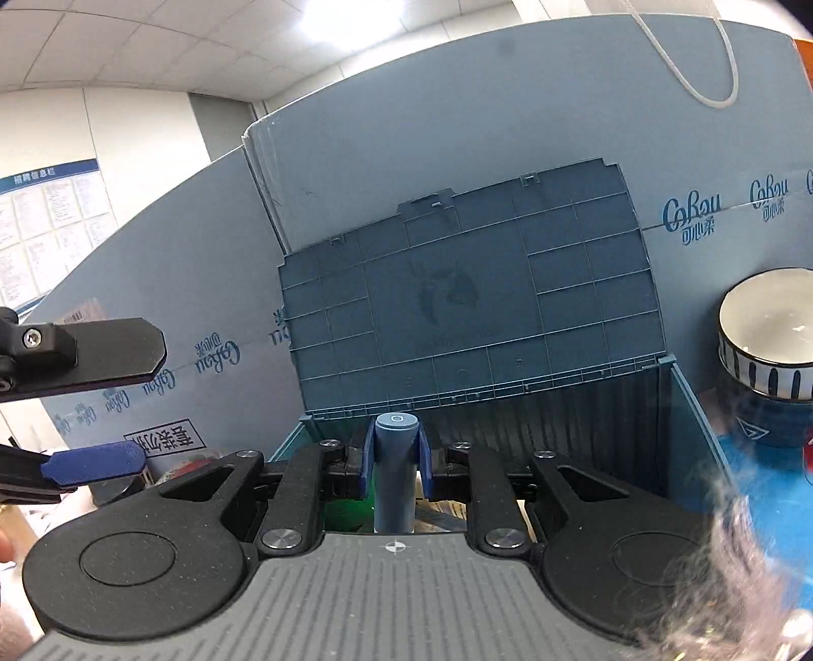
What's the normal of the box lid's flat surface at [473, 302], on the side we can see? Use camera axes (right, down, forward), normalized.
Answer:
(-0.38, 0.04, -0.92)
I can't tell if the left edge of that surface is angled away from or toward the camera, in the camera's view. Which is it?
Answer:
away
